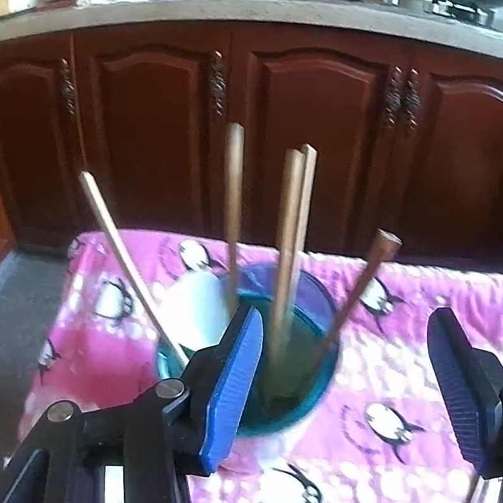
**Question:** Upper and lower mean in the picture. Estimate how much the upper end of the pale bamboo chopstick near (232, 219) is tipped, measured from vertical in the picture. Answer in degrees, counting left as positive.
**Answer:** -1

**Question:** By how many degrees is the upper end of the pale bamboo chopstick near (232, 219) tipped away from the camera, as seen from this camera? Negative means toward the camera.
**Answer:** -15

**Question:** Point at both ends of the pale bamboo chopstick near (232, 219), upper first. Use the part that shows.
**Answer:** (236, 123) and (233, 315)

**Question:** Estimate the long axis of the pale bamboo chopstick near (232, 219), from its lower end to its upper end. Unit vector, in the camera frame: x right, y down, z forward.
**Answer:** [0.02, -0.95, -0.32]

